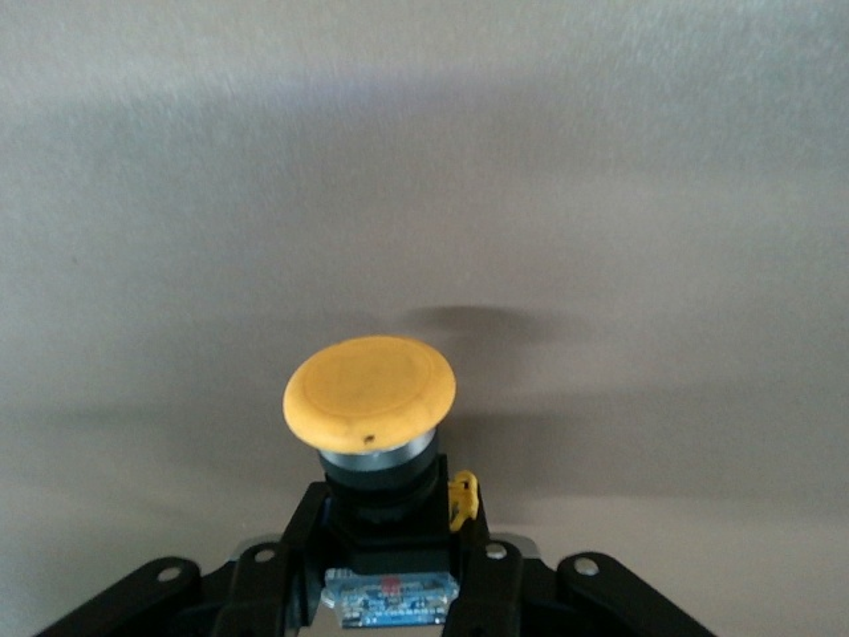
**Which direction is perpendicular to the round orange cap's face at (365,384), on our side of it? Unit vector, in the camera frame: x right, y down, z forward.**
[-0.11, -0.81, -0.58]

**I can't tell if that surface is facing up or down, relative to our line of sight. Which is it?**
up

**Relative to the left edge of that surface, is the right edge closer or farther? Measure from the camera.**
closer

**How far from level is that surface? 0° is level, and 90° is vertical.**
78°

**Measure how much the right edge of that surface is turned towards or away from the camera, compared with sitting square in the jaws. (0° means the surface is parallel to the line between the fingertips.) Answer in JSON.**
{"direction": "towards", "degrees": 6}

